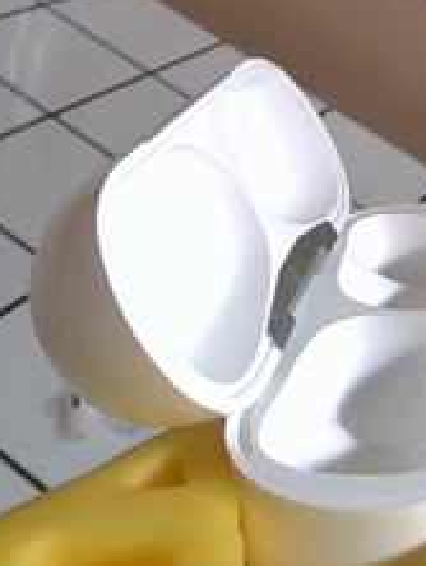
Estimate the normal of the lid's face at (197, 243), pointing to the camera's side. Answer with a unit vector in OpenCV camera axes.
[0.79, -0.37, -0.49]
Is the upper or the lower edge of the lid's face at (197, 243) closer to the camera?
Lower
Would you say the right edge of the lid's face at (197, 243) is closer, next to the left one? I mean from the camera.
No
